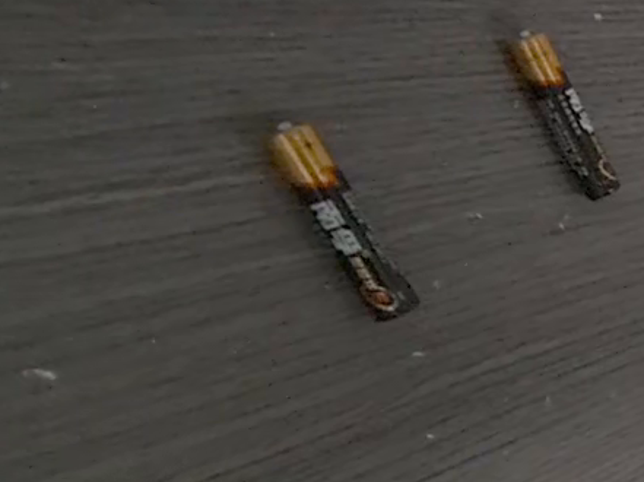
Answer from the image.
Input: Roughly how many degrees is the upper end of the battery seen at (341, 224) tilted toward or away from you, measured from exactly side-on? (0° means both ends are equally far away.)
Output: Toward by 4 degrees
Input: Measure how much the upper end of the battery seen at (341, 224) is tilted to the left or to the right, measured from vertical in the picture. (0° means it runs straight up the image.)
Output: Left by 31 degrees
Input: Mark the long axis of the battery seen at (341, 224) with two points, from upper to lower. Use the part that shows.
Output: (280, 123) and (396, 317)
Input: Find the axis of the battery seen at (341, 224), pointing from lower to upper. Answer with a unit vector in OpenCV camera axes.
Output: x=-0.44, y=-0.89, z=-0.08
